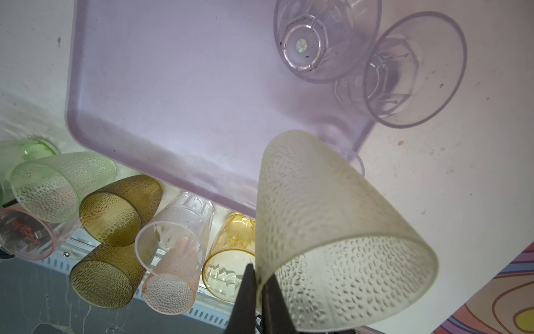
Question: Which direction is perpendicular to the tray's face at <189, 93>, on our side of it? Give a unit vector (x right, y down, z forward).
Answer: (0.05, 0.34, -0.94)

